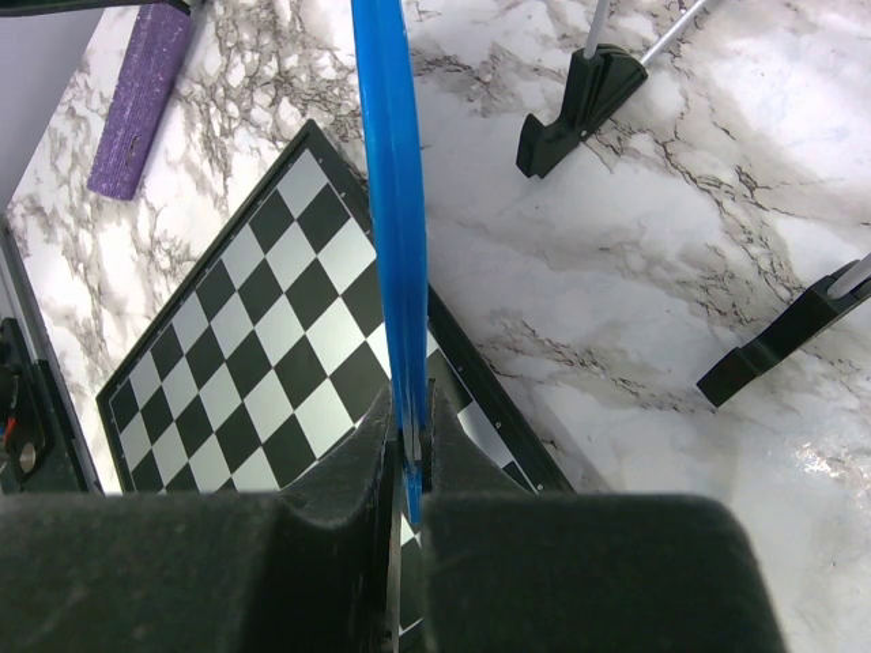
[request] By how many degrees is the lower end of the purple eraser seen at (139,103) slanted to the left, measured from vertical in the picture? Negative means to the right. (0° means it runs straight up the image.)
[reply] 18
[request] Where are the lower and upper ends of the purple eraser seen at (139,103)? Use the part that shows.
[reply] (108,197) and (171,4)
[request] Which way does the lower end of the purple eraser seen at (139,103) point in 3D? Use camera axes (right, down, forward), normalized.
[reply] x=-0.41, y=0.90, z=0.16
